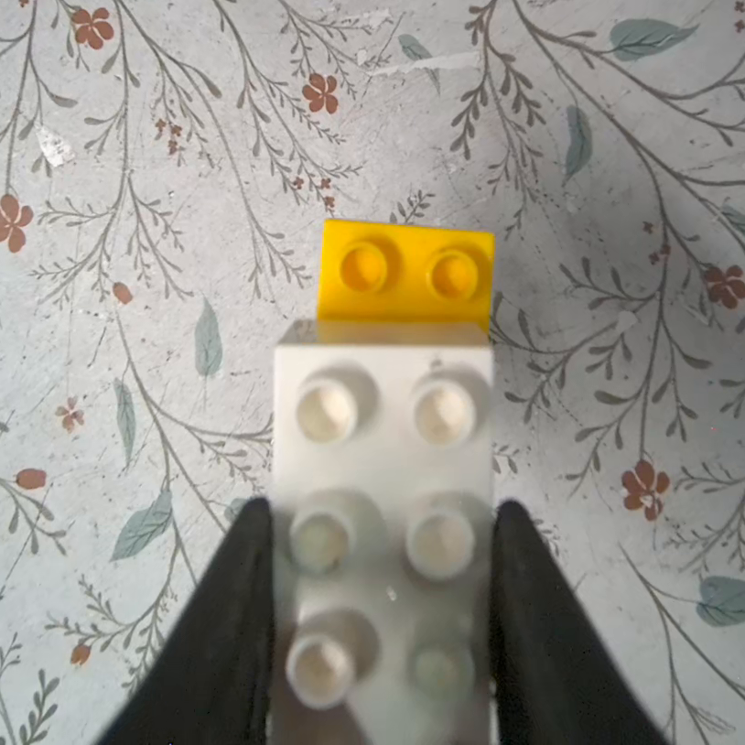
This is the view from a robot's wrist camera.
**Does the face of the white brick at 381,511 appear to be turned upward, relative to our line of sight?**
no

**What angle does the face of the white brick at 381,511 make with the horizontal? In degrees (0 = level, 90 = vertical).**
5 deg

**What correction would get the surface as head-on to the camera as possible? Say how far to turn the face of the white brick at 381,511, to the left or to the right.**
0 deg

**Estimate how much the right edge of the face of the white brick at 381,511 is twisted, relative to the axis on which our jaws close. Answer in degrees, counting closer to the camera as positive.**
-1

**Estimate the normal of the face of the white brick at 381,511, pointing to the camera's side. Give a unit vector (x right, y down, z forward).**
x=-0.01, y=0.17, z=-0.99

